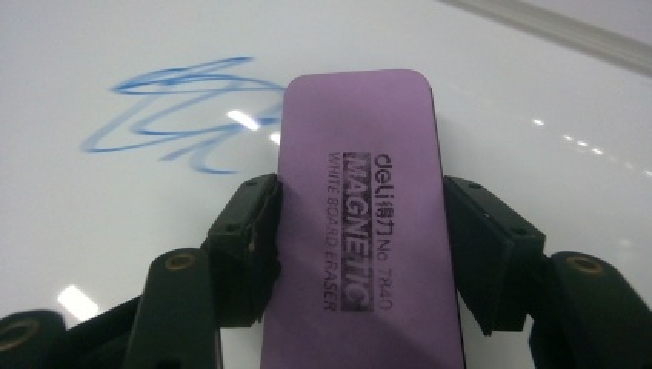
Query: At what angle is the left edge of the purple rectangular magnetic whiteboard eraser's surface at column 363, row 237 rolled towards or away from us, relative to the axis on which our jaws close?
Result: away from us by 5°
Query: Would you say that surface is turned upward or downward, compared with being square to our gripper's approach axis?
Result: upward
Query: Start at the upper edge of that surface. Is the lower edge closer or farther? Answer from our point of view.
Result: closer
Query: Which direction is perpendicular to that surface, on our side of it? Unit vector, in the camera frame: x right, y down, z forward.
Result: x=-0.08, y=-0.32, z=-0.94
